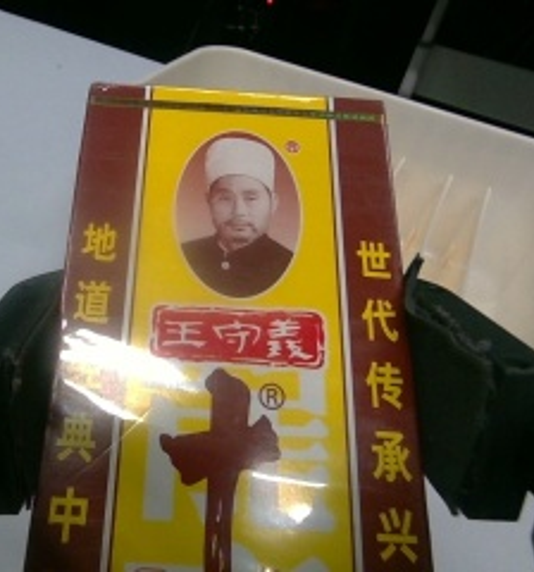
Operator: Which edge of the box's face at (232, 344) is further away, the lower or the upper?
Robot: the upper edge
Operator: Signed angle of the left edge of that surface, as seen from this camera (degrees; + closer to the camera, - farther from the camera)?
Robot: 7
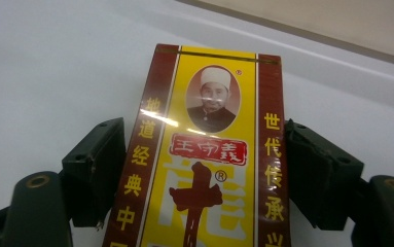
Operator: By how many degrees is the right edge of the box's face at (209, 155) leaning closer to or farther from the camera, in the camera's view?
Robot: 7 degrees farther from the camera
